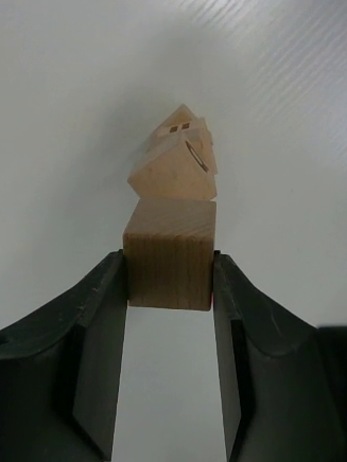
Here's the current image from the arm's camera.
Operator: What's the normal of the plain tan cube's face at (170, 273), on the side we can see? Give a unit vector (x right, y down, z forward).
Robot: x=-0.09, y=0.41, z=-0.91
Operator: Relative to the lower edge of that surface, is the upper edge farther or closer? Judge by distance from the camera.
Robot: closer
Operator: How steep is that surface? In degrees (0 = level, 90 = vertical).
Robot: 3 degrees
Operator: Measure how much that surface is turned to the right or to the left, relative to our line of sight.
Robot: left by 6 degrees
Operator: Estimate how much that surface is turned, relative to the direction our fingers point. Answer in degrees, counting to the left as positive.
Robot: 4
